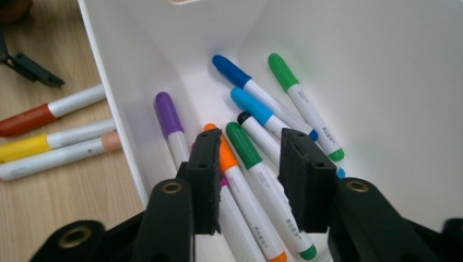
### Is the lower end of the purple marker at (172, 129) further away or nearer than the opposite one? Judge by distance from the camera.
nearer

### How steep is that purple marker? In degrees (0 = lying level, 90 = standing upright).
5°

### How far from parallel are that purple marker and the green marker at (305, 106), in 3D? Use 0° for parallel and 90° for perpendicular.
7°

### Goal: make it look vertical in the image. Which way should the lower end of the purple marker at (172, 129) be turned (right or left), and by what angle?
turn it 20° left

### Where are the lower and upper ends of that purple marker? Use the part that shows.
(185, 164) and (159, 92)

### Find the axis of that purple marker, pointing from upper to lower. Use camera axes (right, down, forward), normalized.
[0.38, 0.90, -0.22]

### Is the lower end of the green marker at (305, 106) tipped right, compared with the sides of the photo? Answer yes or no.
yes

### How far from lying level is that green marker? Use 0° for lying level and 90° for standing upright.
1°

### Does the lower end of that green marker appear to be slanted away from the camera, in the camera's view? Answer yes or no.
no

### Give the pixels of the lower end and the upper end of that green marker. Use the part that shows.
(340, 159) and (270, 54)

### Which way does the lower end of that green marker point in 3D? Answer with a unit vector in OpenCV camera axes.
[0.45, 0.84, -0.30]

